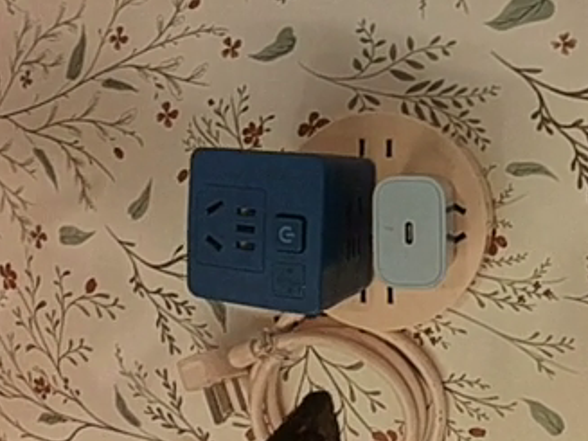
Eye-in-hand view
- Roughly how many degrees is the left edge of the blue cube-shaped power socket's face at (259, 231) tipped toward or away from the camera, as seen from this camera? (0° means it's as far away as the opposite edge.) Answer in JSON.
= {"direction": "away", "degrees": 29}
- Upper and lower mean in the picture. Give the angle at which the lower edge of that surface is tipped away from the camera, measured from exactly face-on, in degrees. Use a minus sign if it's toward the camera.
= 5
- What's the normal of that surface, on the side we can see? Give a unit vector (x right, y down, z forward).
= (-0.43, 0.06, -0.90)
